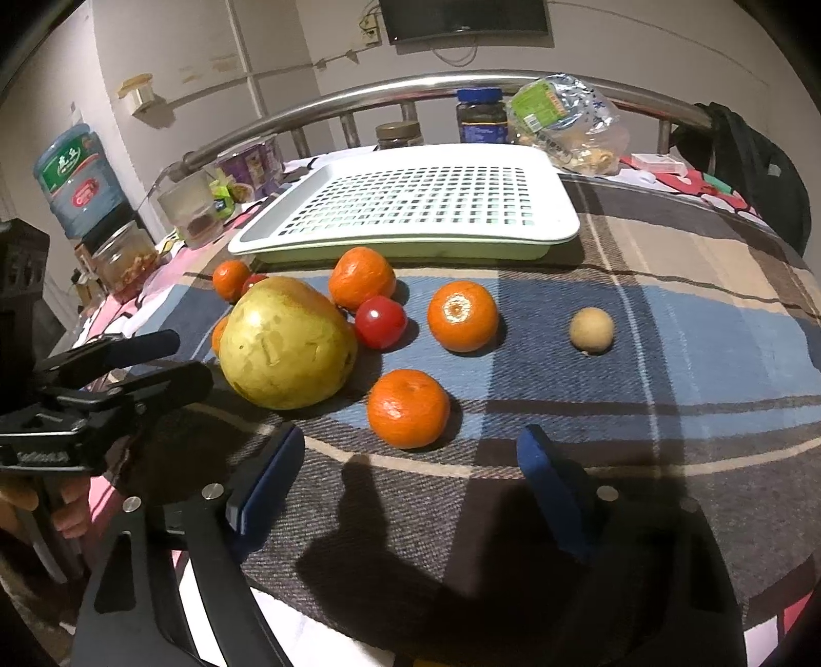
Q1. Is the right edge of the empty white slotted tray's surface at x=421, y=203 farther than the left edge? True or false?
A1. false

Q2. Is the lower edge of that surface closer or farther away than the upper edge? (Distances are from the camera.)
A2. closer

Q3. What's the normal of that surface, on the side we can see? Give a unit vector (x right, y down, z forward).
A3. (-0.16, -0.68, -0.72)

